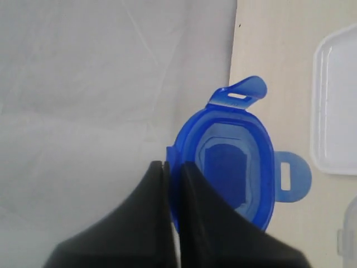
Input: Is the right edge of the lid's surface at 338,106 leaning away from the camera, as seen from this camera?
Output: No.
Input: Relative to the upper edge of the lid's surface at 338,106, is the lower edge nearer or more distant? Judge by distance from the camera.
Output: Nearer.
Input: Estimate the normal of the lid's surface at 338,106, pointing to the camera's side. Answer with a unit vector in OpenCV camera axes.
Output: [-0.92, -0.13, -0.38]
